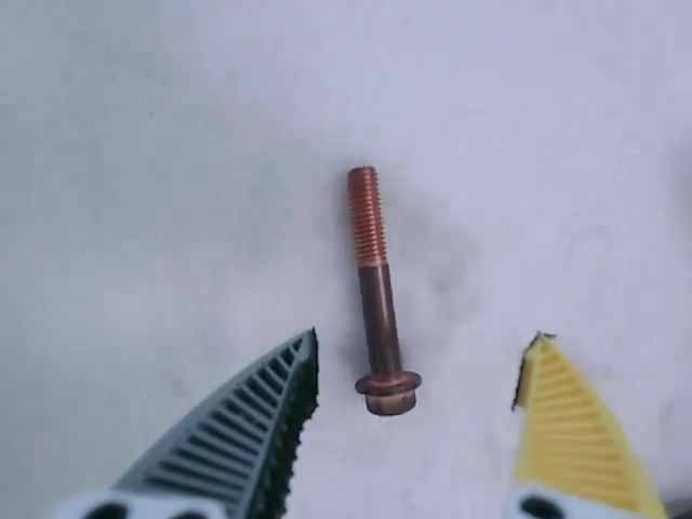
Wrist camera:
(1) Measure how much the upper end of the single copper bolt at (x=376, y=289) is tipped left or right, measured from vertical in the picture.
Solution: left by 8°
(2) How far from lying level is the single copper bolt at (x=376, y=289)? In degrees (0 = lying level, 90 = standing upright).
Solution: 3°
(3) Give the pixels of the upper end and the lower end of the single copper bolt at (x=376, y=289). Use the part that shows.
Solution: (x=358, y=167) and (x=394, y=415)
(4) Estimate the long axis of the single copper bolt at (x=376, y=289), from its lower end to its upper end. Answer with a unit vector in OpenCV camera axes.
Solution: (-0.14, -0.99, -0.02)
